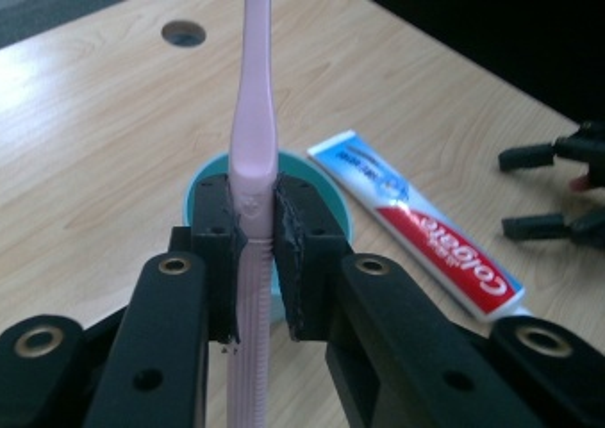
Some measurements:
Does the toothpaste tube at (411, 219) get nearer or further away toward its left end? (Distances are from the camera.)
further away
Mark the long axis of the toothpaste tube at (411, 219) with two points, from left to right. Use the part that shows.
(324, 135) and (515, 321)
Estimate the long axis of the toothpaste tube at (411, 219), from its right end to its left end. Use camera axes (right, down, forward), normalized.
x=-0.61, y=-0.72, z=0.35
